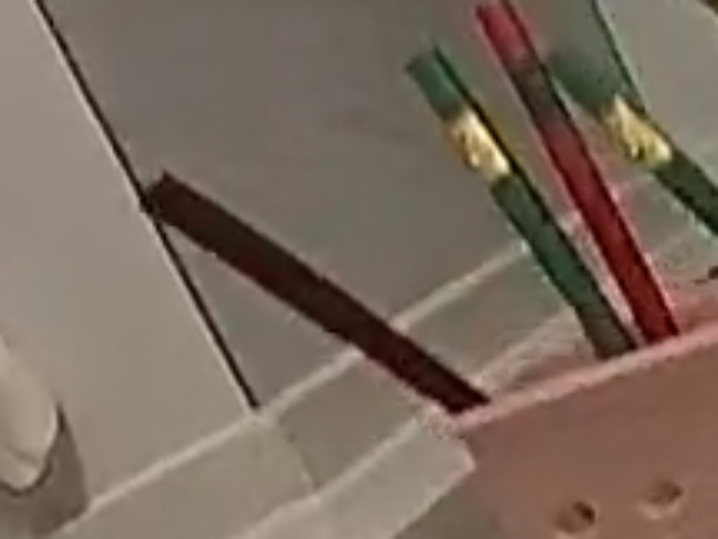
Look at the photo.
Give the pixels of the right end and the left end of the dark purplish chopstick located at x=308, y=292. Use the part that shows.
x=475, y=406 and x=139, y=183
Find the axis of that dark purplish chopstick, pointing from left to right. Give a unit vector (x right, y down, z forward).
x=0.79, y=0.61, z=0.08
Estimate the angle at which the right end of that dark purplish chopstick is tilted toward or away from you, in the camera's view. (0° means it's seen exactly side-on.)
4 degrees away
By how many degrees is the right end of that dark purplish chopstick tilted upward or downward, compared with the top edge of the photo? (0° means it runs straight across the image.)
34 degrees down
